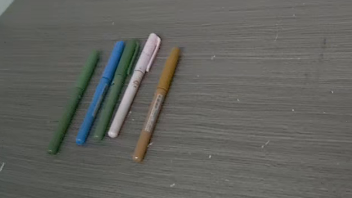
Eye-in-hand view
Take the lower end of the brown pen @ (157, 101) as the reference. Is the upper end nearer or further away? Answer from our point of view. further away
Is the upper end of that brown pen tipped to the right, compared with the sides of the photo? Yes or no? yes
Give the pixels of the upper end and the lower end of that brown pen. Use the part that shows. (177, 47) and (136, 161)
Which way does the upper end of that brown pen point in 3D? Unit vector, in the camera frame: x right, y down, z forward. [0.27, -0.85, 0.45]
